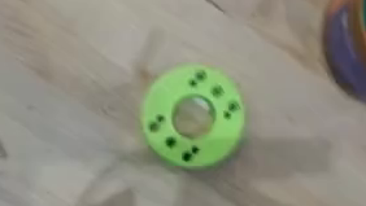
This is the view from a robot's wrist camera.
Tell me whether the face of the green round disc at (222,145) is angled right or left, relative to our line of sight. Right
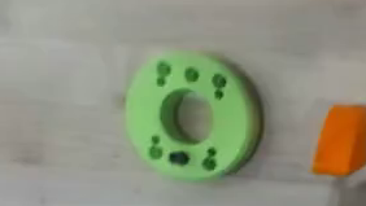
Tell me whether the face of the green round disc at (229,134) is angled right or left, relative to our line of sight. Left
